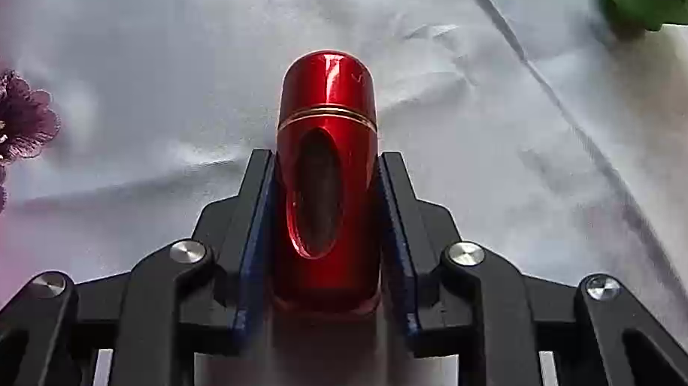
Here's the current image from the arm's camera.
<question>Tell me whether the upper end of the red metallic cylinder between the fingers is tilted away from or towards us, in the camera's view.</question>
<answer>away</answer>
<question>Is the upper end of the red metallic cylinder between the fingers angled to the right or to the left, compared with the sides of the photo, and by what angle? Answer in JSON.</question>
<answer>{"direction": "left", "degrees": 2}</answer>
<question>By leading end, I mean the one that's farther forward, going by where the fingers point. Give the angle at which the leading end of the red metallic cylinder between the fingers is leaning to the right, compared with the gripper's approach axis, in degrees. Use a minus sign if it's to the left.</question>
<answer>-1</answer>
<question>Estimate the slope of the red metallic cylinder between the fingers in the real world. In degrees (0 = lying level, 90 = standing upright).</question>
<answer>0 degrees</answer>
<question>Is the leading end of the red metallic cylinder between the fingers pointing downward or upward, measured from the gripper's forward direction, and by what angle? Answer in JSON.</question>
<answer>{"direction": "up", "degrees": 34}</answer>
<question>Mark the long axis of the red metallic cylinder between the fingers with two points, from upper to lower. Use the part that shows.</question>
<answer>(x=323, y=51) and (x=331, y=314)</answer>
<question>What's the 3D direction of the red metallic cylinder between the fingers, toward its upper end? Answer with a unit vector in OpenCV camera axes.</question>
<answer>x=-0.04, y=-0.92, z=0.38</answer>
